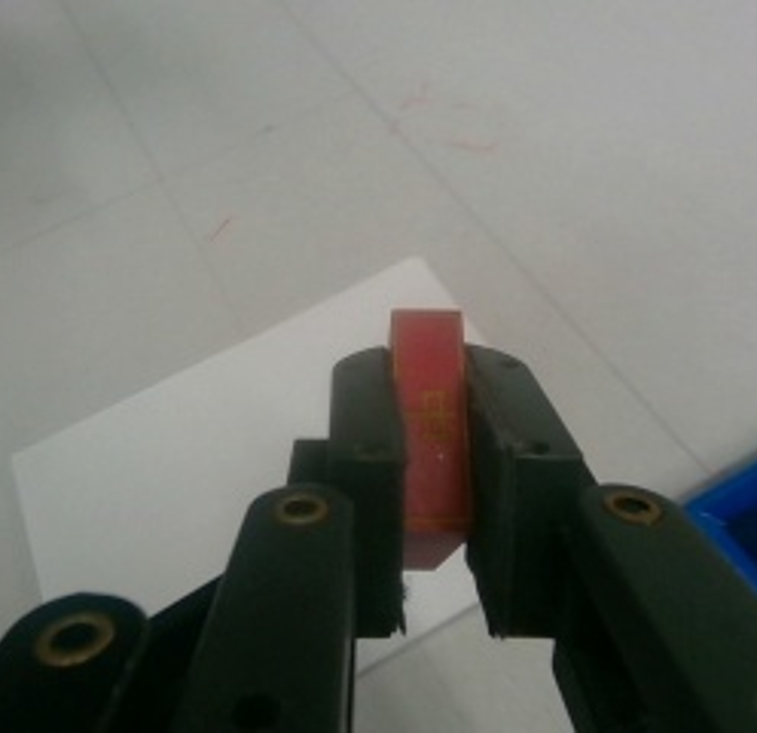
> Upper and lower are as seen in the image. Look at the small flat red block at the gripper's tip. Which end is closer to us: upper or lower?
the lower end
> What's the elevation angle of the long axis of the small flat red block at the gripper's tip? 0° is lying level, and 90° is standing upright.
3 degrees
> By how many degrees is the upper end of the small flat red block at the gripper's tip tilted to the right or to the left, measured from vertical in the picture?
4 degrees to the left
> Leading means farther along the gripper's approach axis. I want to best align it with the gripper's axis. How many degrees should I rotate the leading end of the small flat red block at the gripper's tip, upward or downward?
turn it 45 degrees downward
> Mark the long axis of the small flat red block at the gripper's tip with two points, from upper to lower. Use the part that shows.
(425, 308) and (445, 569)
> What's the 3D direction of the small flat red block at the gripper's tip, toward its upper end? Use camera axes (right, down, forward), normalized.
(-0.03, -0.88, 0.47)
